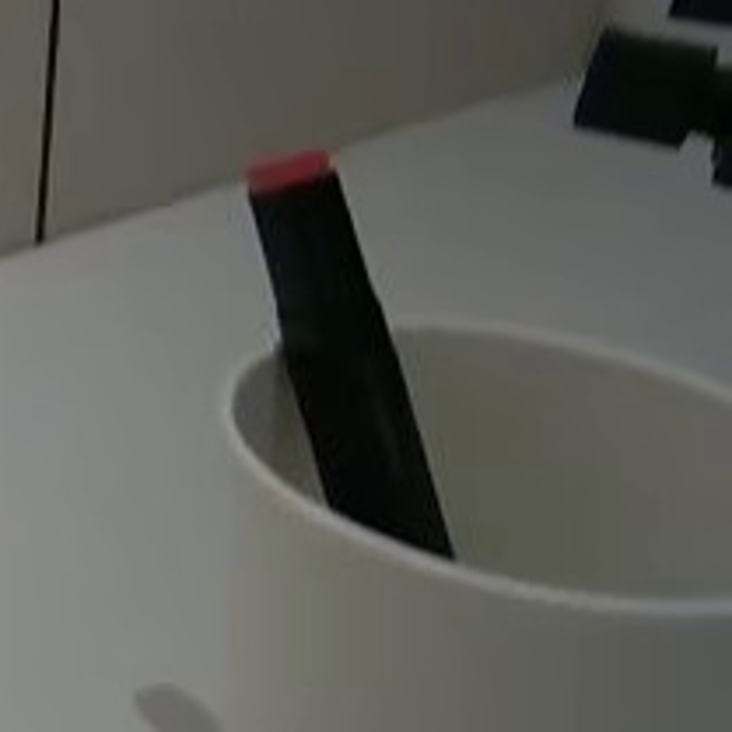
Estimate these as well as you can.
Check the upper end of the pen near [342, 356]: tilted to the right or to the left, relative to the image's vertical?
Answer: left
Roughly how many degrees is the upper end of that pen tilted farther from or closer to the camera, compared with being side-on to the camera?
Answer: 7° closer
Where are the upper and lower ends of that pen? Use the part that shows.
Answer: [284, 157] and [402, 565]
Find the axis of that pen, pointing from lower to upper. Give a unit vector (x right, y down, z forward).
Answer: [-0.24, -0.96, -0.14]
